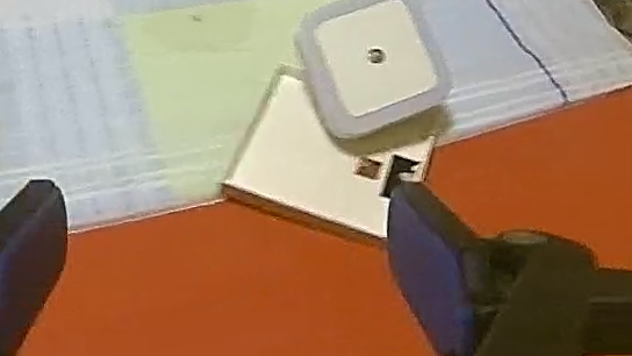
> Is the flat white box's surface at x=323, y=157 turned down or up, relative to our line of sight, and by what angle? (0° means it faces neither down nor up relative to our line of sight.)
Up by 39°.
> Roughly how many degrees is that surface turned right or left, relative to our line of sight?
Right by 11°.
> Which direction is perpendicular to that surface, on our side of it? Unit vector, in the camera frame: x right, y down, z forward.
(0.15, -0.60, -0.78)
